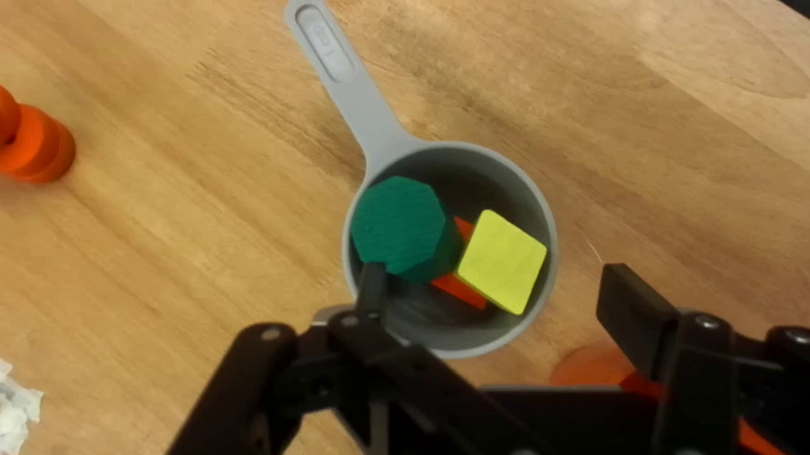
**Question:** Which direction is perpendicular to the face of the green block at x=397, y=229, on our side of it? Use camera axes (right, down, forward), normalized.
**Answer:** x=-0.29, y=-0.16, z=-0.94

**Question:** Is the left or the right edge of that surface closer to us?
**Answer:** the right edge

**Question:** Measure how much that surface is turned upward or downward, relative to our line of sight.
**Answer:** 10° upward

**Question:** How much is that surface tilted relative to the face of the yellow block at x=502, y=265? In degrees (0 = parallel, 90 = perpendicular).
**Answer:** 13°

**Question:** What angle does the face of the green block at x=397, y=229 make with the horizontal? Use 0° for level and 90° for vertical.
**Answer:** 15°

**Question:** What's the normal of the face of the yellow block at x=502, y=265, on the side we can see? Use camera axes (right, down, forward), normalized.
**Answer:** x=-0.09, y=-0.09, z=-0.99

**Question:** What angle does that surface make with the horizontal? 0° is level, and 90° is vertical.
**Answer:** 3°

